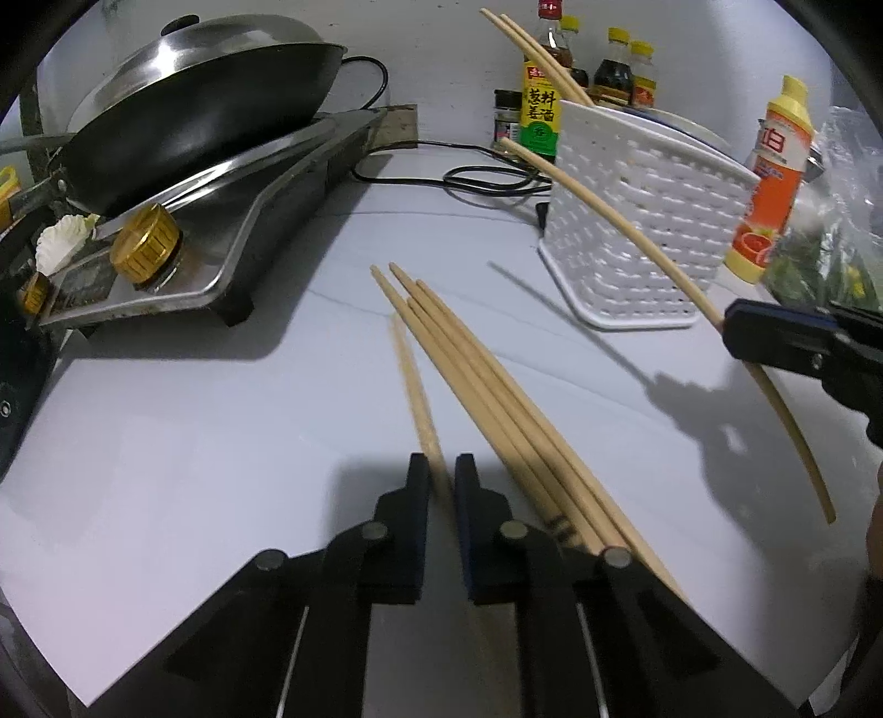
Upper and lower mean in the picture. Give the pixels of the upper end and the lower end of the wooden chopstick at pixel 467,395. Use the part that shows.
371,266 and 560,525
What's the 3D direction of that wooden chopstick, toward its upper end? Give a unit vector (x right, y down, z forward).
x=-0.48, y=-0.65, z=0.60
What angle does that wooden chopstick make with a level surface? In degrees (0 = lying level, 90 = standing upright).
1 deg.
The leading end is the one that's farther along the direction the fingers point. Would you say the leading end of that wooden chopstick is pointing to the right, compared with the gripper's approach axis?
No.
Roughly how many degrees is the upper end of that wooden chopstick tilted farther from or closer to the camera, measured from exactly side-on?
37 deg farther from the camera.
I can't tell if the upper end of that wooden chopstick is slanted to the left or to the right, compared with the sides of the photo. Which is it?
To the left.
